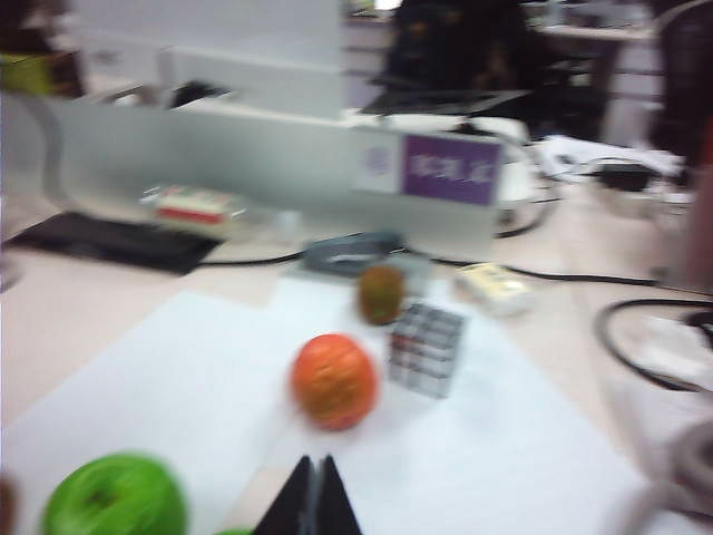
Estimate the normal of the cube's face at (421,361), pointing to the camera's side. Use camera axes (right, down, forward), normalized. x=-0.44, y=0.42, z=-0.79
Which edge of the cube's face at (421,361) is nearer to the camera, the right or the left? the right edge
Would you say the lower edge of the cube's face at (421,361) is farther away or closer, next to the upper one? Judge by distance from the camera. farther away
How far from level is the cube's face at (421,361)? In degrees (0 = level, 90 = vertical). 88 deg
